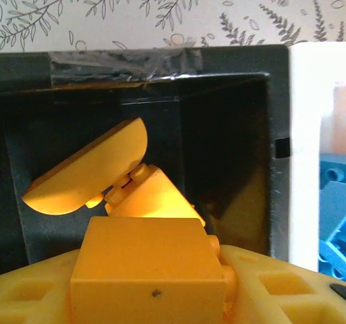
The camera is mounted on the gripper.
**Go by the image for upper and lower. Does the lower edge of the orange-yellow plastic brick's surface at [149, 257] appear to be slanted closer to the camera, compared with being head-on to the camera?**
yes

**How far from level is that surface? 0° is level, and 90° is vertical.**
80 deg

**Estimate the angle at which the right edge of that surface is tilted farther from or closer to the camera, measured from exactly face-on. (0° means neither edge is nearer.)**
5 deg farther

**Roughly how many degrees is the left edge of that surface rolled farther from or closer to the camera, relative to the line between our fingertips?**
4 deg closer

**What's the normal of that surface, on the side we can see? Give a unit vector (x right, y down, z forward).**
x=0.07, y=-0.96, z=-0.27

